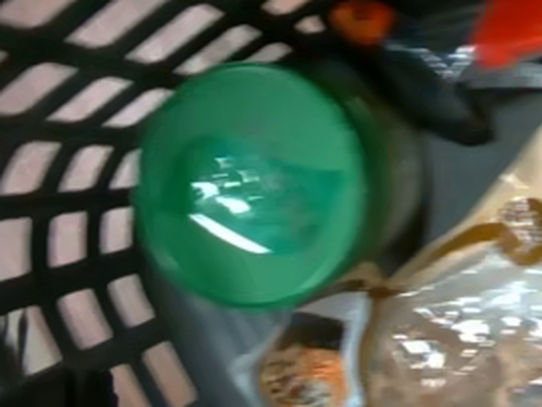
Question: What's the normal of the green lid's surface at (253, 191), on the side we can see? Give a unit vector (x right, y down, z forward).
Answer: [-0.41, 0.13, -0.90]

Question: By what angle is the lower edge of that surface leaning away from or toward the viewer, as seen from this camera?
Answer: away from the viewer by 7°

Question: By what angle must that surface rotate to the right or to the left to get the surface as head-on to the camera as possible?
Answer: turn it to the right by 26°

